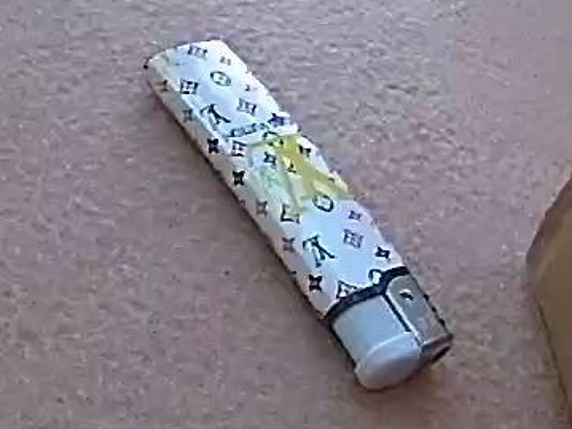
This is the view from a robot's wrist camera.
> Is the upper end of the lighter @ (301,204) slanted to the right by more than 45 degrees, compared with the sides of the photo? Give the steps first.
Ends: upper (170,42); lower (415,378)
Result: No
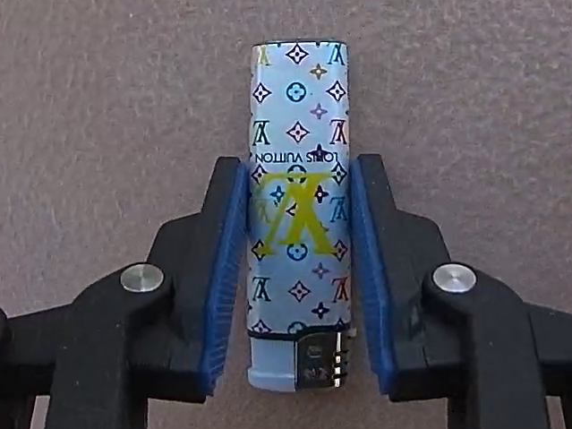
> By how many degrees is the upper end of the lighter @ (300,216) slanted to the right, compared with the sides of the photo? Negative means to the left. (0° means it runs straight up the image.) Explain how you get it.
Ends: upper (299,40); lower (300,391)
Result: 0
